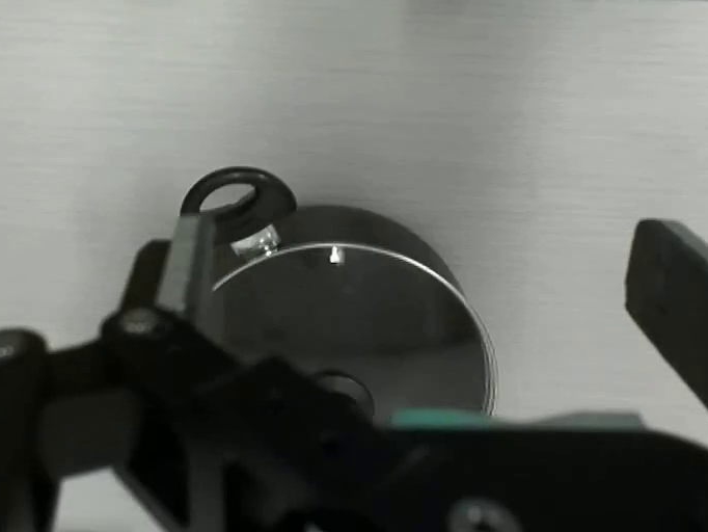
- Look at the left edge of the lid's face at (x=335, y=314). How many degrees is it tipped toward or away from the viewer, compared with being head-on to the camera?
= 2° toward
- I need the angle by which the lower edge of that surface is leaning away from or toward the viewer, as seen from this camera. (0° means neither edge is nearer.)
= 27° away
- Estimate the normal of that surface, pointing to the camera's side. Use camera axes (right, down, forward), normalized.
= x=0.05, y=0.39, z=-0.92
